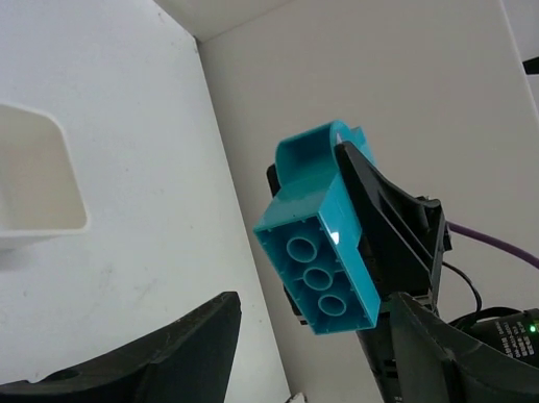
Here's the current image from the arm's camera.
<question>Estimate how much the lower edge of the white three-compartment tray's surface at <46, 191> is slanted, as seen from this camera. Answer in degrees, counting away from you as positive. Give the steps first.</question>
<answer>Normal (right, down, forward): [-0.29, -0.07, -0.95]
Result: -5</answer>
